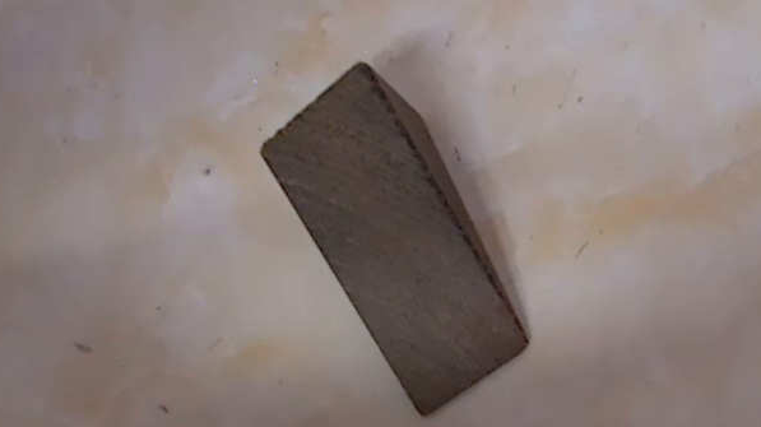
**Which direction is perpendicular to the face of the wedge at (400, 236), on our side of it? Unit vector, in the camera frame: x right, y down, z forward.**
(-0.32, 0.02, -0.95)

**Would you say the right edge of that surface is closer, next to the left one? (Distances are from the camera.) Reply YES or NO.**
YES

